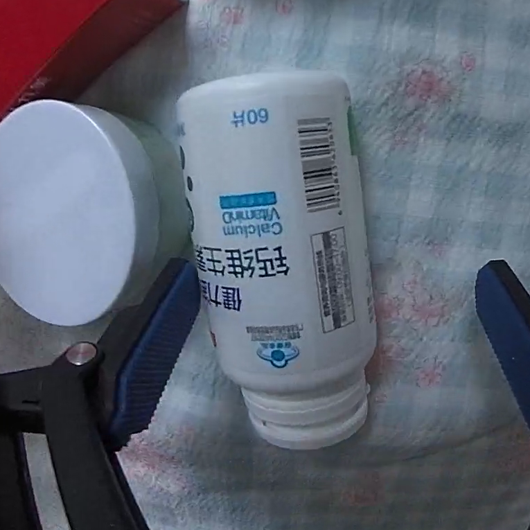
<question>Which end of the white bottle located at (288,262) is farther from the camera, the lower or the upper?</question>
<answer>lower</answer>
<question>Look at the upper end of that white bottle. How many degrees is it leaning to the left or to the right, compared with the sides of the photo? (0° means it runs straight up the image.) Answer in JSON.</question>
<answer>{"direction": "left", "degrees": 6}</answer>
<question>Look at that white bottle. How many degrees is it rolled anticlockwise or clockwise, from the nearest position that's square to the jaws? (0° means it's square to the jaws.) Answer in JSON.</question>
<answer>{"direction": "anticlockwise", "degrees": 5}</answer>
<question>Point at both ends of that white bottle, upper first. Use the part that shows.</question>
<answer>(271,70) and (313,450)</answer>
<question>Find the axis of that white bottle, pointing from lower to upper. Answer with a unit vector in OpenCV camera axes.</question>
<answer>[-0.11, -0.96, -0.26]</answer>
